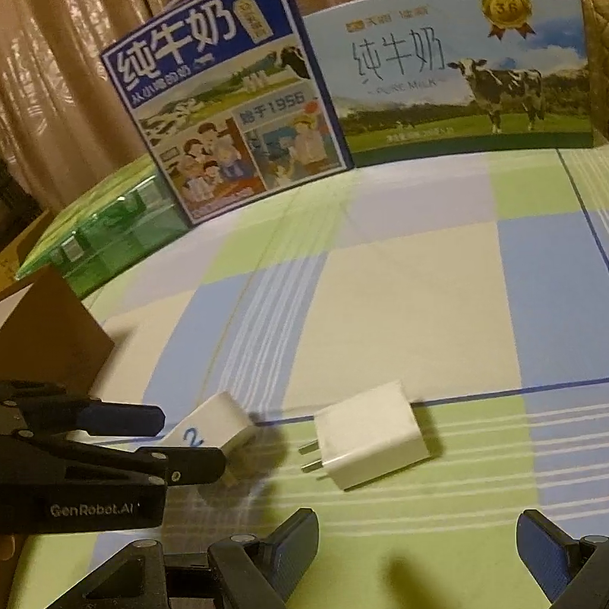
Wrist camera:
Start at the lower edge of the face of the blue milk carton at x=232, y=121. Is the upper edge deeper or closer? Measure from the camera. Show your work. Normal (right, down, forward): (-0.07, 0.65, -0.76)
Result: Closer.
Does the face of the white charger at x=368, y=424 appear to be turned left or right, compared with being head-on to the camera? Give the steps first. Normal (right, down, forward): (-0.39, -0.72, -0.57)
Result: Left.
